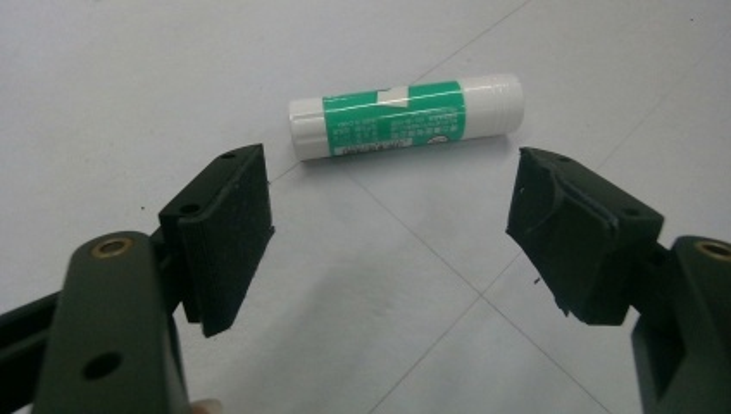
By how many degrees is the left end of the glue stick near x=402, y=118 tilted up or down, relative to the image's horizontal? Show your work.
Ends: left x=291, y=134; right x=522, y=101
Result: 8 degrees down
